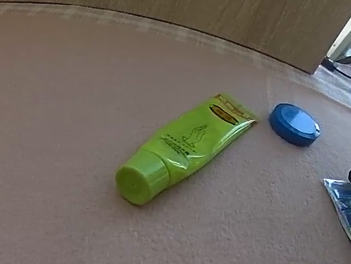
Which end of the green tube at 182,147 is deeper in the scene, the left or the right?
right
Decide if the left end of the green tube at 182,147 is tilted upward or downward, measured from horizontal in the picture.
down
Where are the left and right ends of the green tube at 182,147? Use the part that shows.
122,196 and 246,102
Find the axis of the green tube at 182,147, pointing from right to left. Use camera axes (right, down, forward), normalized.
[-0.51, 0.34, -0.79]
